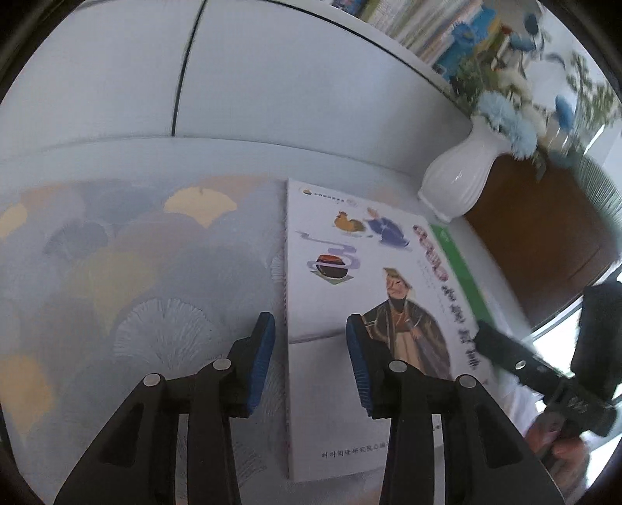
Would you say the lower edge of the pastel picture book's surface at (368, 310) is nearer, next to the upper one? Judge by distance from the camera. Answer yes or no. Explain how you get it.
Normal (right, down, forward): (0.28, -0.67, -0.69)
Result: Yes.

